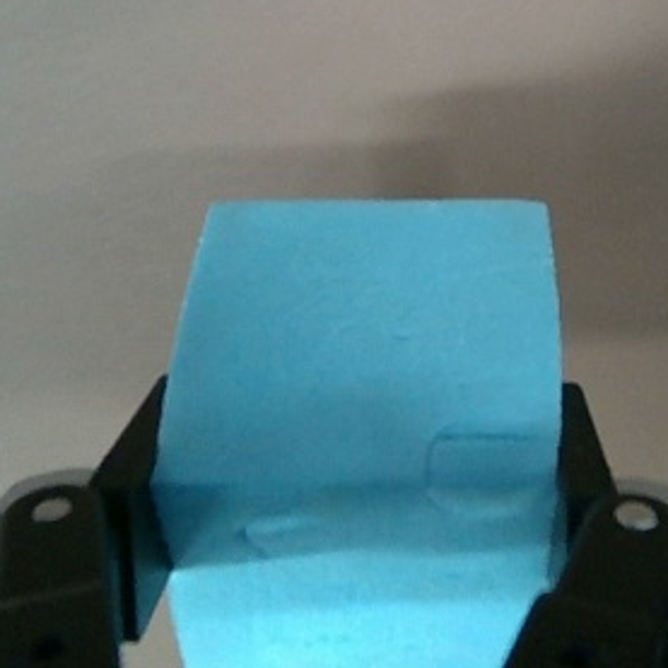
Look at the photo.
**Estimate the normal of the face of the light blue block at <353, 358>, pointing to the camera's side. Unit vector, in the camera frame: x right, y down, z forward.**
x=-0.10, y=-0.63, z=-0.77

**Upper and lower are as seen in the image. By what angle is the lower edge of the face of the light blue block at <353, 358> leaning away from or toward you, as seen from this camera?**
38 degrees toward

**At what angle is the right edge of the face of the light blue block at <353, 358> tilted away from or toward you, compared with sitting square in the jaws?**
1 degree toward

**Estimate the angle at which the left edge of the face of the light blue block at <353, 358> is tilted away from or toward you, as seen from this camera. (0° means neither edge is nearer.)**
6 degrees away

